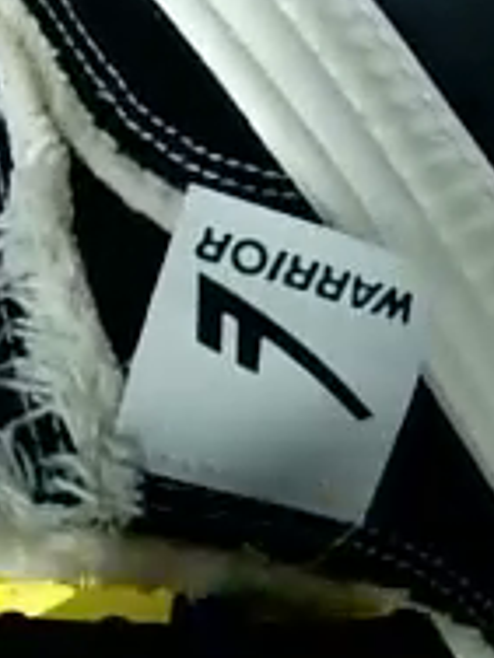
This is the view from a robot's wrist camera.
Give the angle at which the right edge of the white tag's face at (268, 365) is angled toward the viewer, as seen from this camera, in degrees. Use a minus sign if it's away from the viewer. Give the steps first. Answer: Normal (right, down, forward): [0.02, -0.08, -1.00]
Result: -3
